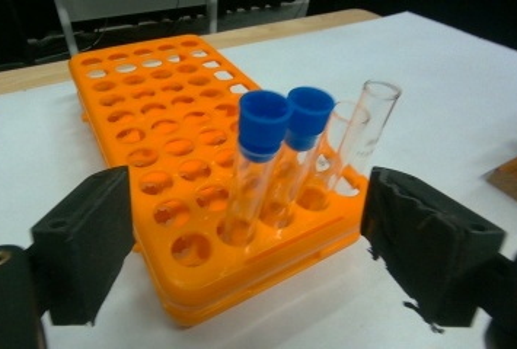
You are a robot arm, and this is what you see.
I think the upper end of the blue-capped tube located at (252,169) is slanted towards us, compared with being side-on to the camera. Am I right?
yes
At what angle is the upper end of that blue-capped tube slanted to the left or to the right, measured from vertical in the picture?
to the right by 13°
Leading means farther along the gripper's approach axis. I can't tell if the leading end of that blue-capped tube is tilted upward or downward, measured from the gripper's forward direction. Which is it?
downward
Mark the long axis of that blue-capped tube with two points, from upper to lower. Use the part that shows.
(270,91) and (235,245)
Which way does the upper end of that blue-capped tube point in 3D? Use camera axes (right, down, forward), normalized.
(0.16, -0.65, -0.75)
